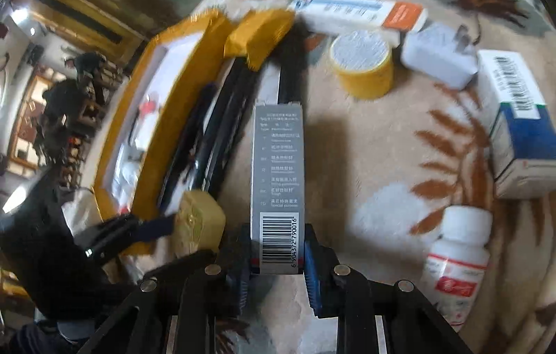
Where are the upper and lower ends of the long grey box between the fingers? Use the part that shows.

[279, 103] and [277, 274]

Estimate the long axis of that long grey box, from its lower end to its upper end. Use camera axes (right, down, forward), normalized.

[0.01, -0.99, 0.16]

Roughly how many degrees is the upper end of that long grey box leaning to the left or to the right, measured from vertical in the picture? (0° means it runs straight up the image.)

1° right

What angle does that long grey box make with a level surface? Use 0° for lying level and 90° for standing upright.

4°

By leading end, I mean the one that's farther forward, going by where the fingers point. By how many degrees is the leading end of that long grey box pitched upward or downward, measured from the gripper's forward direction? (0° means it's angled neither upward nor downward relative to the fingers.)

67° up

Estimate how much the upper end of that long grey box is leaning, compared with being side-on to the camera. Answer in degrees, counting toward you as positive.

-7

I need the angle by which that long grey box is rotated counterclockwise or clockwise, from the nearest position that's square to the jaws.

1° CW

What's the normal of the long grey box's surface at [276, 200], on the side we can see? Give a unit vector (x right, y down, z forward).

[-0.02, -0.16, -0.99]

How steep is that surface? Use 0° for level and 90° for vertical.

28°

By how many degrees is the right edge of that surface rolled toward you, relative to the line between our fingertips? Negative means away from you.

2

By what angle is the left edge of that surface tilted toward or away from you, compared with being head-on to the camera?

2° away

